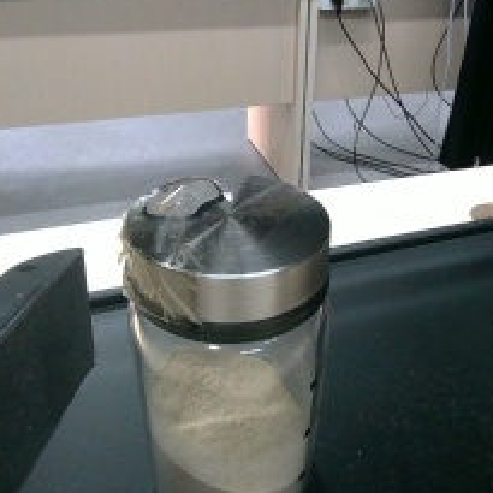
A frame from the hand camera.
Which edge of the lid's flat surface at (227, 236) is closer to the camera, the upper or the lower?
lower
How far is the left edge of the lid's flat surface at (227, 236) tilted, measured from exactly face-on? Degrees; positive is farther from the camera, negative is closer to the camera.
-1
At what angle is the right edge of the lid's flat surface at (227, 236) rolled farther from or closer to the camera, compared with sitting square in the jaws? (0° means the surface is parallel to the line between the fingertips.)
farther by 3 degrees
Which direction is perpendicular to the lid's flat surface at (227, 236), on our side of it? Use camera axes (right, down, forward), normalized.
x=0.03, y=-0.81, z=-0.58
